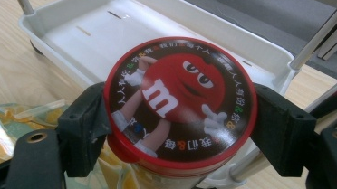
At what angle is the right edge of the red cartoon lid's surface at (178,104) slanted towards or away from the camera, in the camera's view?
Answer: Away from the camera by 6 deg.
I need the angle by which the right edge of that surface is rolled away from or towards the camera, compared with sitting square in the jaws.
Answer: 0 deg.
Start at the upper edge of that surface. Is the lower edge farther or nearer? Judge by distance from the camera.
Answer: Nearer.
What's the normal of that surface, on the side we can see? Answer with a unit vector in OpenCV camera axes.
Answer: x=0.05, y=-0.49, z=-0.87
